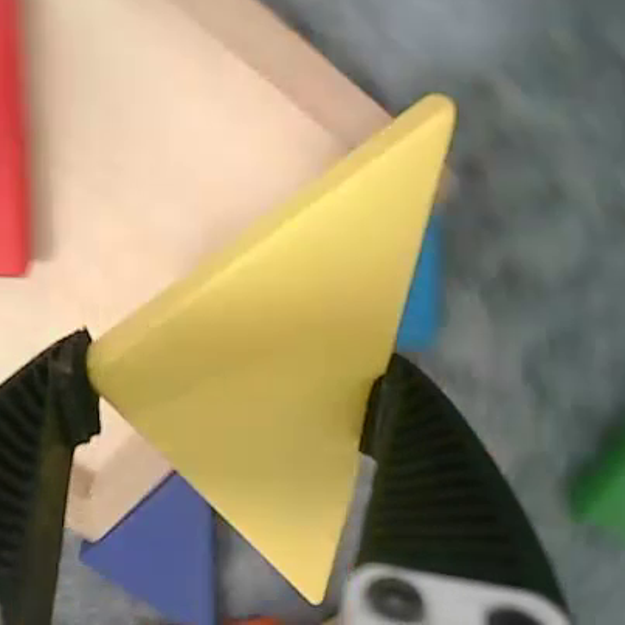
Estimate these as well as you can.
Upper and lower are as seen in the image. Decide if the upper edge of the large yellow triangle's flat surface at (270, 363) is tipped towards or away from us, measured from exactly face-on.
towards us
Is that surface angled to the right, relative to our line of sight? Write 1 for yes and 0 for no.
1
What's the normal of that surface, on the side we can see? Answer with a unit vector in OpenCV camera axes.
x=0.33, y=0.49, z=-0.81
